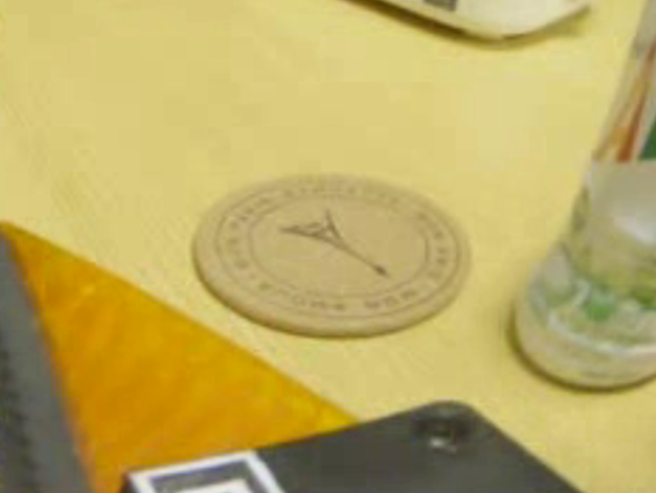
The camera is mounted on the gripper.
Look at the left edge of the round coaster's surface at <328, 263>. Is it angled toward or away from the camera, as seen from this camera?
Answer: Toward
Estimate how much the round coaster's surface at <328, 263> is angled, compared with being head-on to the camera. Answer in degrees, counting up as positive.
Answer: 51
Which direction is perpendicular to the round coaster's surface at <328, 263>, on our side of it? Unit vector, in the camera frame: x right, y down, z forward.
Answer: x=0.18, y=-0.77, z=-0.61
